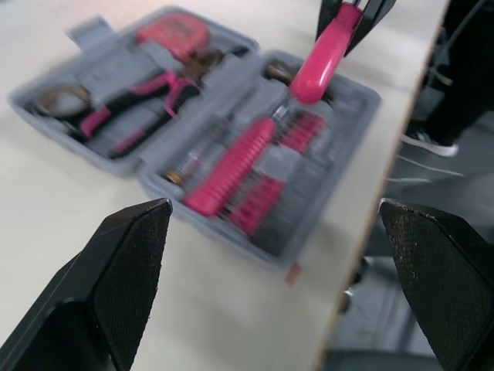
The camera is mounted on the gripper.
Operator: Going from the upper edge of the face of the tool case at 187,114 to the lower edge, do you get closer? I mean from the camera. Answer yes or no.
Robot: Yes
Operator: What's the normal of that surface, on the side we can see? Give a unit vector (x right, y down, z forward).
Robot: x=0.07, y=-0.56, z=-0.82
